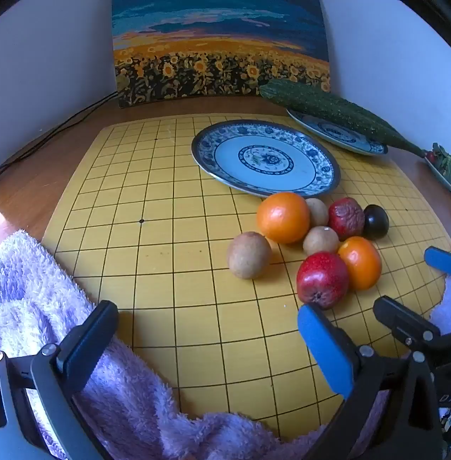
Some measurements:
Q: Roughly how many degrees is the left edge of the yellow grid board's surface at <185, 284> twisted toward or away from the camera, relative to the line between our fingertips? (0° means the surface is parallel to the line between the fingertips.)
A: away by 1 degree
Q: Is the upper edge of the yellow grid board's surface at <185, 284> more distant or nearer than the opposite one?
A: more distant
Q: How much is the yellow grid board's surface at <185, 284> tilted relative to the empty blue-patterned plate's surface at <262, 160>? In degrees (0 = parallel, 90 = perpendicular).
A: 1 degree
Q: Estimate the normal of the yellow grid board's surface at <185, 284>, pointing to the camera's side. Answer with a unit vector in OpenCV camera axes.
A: (0.07, -0.64, -0.77)
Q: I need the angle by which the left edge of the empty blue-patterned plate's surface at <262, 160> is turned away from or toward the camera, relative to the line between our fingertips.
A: away by 1 degree
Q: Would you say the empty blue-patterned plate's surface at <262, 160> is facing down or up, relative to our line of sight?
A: up
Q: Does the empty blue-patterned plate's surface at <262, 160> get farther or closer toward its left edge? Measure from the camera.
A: closer
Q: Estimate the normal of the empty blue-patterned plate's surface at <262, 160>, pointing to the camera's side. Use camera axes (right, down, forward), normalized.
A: (0.07, -0.63, -0.77)
